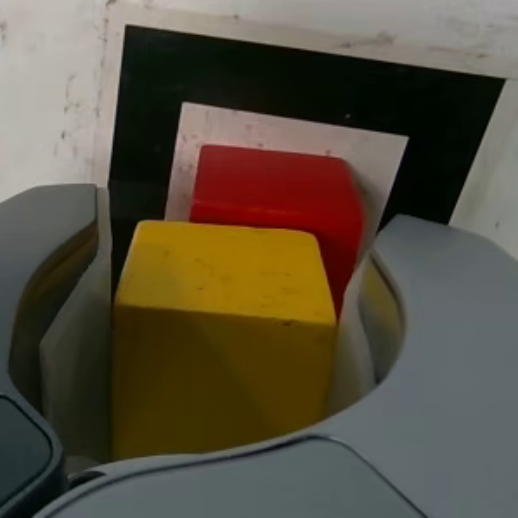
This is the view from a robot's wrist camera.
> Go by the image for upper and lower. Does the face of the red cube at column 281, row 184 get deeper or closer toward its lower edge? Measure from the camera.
closer
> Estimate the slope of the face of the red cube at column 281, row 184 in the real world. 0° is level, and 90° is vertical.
88 degrees
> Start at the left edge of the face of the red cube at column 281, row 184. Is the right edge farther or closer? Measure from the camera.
farther
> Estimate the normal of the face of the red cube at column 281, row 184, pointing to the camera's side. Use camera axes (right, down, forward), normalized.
x=0.15, y=-0.86, z=-0.49
